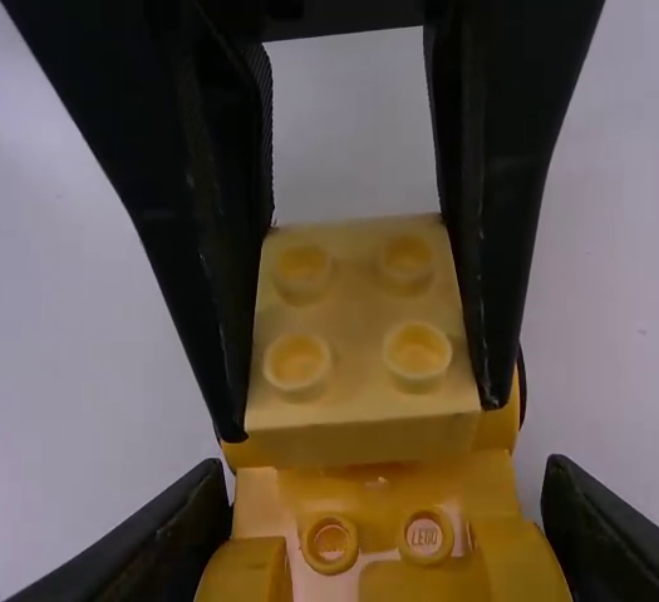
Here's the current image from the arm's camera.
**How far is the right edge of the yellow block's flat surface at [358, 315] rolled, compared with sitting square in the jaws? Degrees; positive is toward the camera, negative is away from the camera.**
0

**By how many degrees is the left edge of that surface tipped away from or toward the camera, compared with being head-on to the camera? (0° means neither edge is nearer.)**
4° away from the camera

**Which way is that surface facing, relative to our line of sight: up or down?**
Up

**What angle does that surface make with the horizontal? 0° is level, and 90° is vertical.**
5°

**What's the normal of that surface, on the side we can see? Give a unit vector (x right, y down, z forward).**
x=-0.12, y=-0.48, z=-0.87

